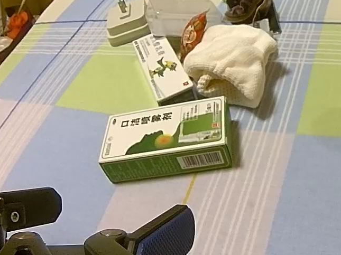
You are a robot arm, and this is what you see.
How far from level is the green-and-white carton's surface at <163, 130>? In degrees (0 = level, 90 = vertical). 1 degree
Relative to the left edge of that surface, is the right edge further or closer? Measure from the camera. closer
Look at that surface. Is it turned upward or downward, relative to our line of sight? upward
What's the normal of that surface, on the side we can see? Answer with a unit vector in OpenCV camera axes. (-0.31, -0.66, -0.69)
